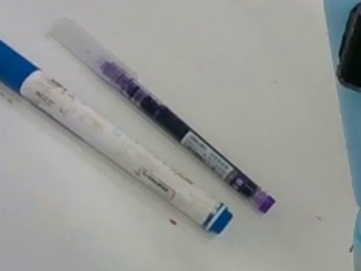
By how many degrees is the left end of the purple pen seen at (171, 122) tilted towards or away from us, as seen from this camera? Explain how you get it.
Ends: left (56, 23); right (270, 208)
Axis, right to left (right, down, forward): (-0.72, -0.65, 0.23)
Result: Away by 15°.
